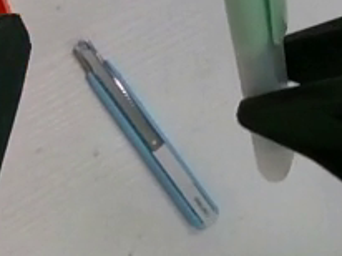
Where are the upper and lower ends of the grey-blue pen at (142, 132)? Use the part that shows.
(78, 42) and (209, 225)
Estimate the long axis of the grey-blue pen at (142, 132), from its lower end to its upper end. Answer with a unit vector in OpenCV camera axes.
x=-0.58, y=-0.79, z=-0.21
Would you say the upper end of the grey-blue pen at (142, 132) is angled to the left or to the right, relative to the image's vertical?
Left.
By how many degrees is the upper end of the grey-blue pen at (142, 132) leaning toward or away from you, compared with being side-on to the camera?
11 degrees toward.
